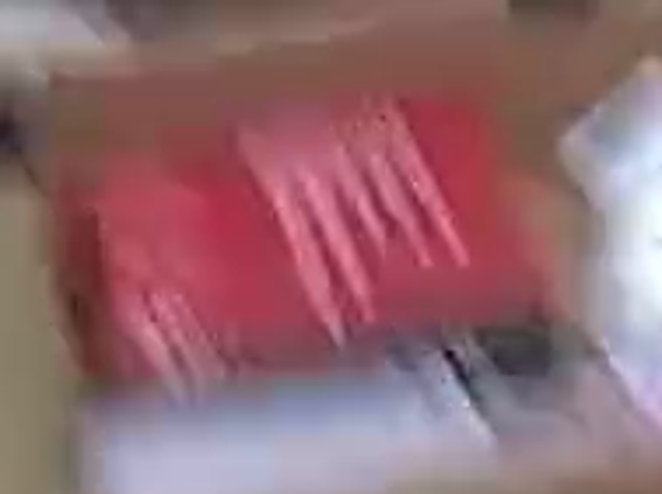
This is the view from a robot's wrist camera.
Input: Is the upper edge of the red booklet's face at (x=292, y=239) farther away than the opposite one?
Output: Yep.
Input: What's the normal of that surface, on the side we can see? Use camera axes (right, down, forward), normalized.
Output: (-0.14, -0.83, -0.54)
